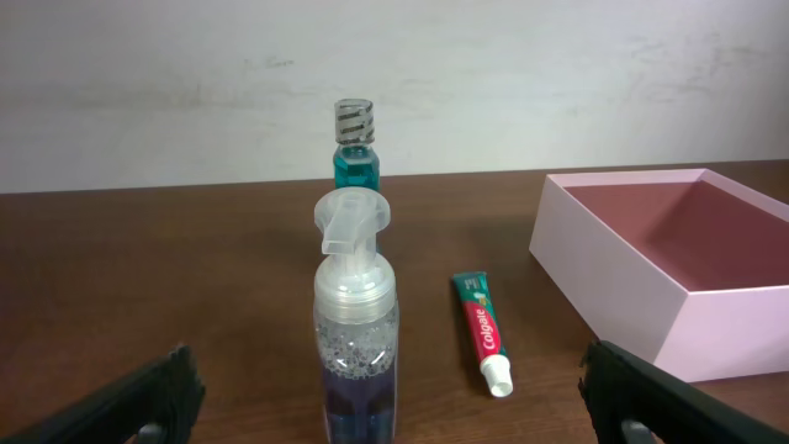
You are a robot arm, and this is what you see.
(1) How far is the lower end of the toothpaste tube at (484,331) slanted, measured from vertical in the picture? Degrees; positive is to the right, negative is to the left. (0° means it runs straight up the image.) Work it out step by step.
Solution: Ends: lower (503,396); upper (467,271)
Result: 16
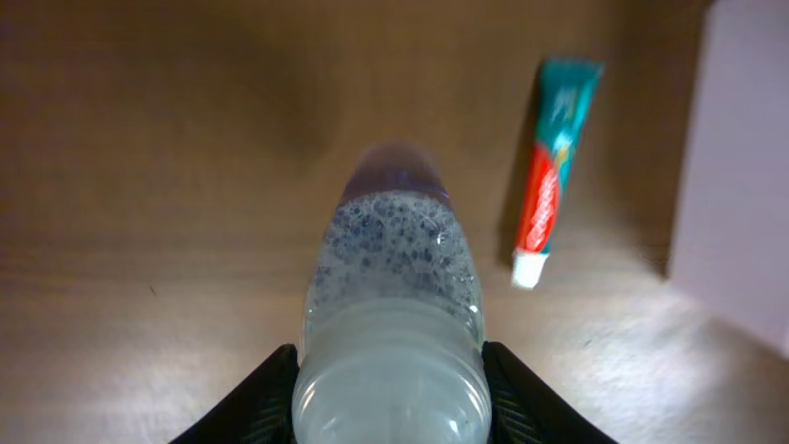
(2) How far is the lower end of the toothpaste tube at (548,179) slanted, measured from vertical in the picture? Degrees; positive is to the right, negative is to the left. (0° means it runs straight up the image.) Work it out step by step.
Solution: Ends: lower (523,287); upper (575,60)
Result: -13
